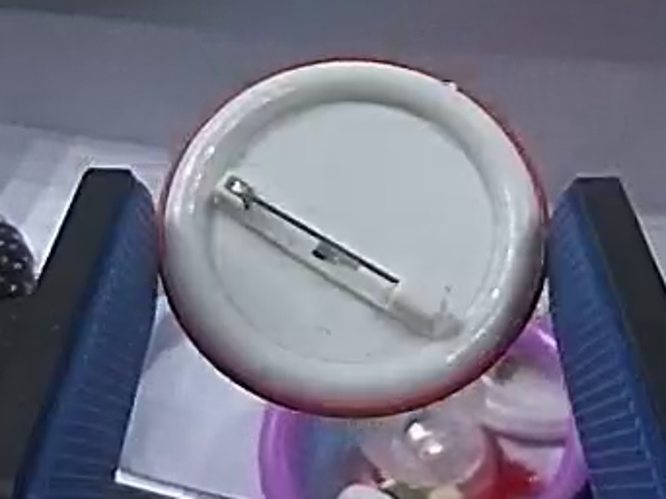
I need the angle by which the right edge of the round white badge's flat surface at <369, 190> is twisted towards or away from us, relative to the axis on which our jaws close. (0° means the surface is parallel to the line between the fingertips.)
3 degrees towards us.
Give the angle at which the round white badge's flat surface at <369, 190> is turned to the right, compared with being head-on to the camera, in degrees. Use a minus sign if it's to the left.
-2
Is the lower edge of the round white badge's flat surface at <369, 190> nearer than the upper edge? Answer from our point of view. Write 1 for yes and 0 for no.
1
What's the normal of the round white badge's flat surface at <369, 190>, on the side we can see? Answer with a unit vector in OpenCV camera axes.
(-0.07, -0.28, -0.96)
